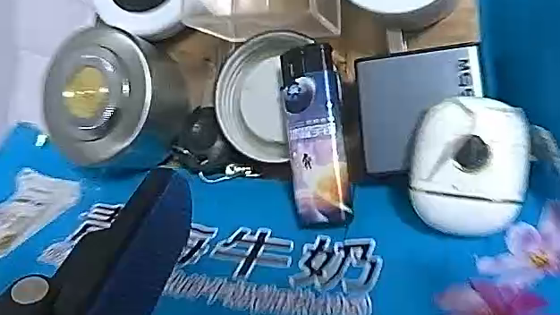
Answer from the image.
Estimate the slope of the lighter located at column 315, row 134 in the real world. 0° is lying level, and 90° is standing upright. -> 4 deg
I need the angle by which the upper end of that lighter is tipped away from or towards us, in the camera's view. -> 9 deg away
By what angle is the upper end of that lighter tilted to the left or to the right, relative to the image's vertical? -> 7 deg left
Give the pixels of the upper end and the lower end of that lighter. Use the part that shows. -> column 304, row 43 and column 328, row 225
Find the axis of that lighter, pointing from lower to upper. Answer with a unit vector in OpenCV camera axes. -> x=-0.11, y=-0.99, z=0.12
